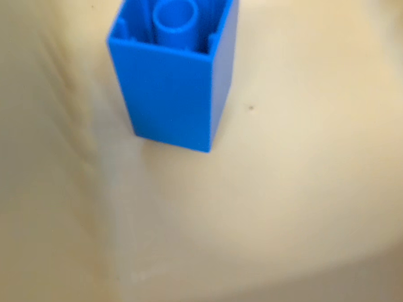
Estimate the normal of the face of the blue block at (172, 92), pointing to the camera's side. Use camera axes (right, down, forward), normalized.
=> (-0.18, 0.82, -0.55)
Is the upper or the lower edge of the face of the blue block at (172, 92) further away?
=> The lower edge.
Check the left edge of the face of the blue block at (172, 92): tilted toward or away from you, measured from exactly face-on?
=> Away from me.
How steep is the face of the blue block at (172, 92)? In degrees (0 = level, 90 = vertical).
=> 88°.
